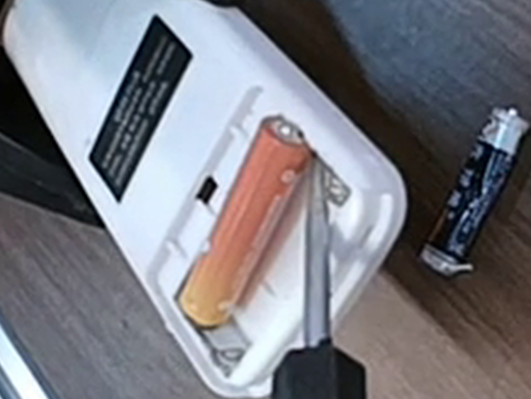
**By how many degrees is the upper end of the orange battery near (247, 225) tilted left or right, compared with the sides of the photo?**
27° right

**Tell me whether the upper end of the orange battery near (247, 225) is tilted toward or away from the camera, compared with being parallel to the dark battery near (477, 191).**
Toward the camera

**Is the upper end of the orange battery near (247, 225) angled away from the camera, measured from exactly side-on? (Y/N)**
N

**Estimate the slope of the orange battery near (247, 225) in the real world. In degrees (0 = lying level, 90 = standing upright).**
18°

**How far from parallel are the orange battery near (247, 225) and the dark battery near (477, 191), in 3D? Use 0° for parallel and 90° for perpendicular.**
20°

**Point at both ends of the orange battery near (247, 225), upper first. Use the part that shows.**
(297, 125) and (197, 325)

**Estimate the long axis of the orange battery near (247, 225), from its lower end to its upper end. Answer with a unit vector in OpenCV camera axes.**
(0.41, -0.81, -0.43)

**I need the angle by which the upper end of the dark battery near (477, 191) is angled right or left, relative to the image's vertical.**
25° right

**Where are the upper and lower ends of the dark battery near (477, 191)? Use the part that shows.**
(515, 110) and (438, 271)

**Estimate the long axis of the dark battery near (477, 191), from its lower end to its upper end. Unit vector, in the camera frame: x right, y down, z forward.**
(0.42, -0.90, -0.09)

